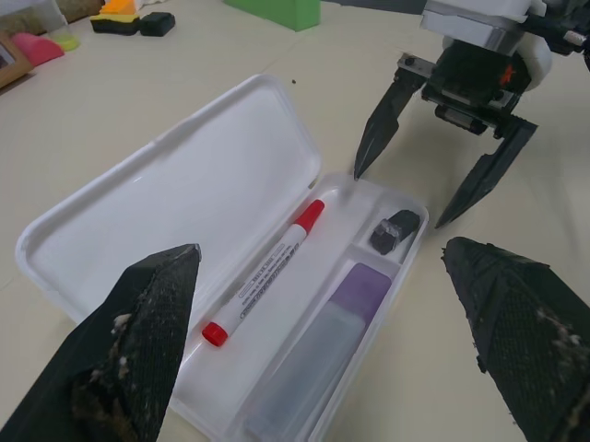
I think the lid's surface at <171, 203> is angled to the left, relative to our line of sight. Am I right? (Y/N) N
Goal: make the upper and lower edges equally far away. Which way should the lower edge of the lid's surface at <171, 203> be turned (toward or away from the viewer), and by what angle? Turn it away from the viewer by 8 deg
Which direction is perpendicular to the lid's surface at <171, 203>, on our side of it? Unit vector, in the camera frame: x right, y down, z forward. (0.72, -0.08, -0.69)
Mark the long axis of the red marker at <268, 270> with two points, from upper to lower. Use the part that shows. <322, 201> and <211, 342>
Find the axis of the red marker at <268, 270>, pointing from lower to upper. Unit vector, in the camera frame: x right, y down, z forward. (0.52, -0.64, 0.57)
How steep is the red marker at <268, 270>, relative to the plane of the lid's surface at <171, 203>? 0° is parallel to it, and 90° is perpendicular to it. 2 deg
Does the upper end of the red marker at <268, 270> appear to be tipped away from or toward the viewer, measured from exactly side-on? Away from the viewer
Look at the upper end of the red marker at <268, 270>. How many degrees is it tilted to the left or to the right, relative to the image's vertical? To the right by 38 deg
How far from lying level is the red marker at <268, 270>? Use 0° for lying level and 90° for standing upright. 0 deg
